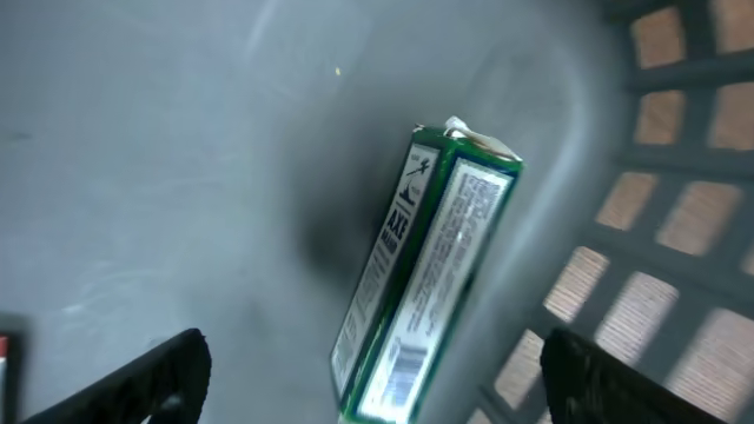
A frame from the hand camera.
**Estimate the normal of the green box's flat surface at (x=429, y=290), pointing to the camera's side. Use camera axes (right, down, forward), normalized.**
(0.15, 0.24, -0.96)

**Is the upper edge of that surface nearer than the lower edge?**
yes

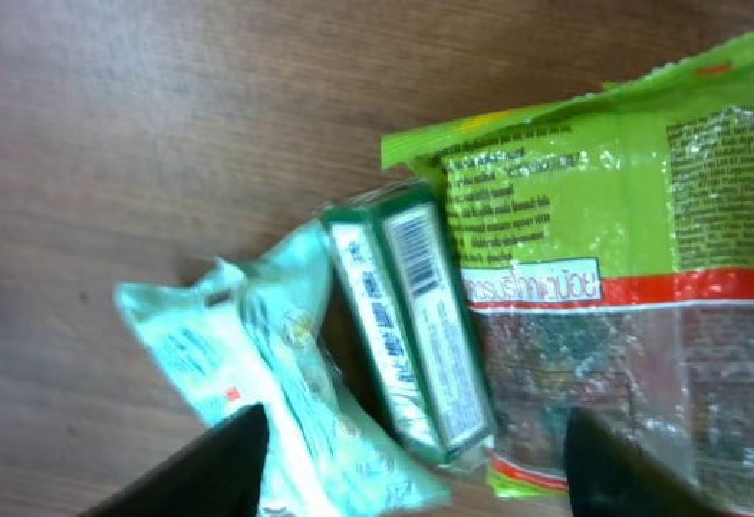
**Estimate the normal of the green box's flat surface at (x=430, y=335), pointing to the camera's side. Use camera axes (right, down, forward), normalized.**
(0.31, 0.11, -0.94)

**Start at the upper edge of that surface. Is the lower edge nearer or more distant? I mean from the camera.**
more distant

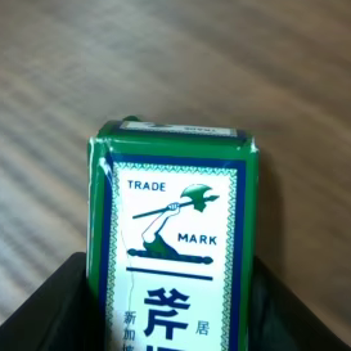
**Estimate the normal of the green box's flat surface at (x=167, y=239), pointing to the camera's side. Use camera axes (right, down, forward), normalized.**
(-0.05, 0.12, -0.99)

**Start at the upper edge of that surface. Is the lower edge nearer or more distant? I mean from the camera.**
more distant

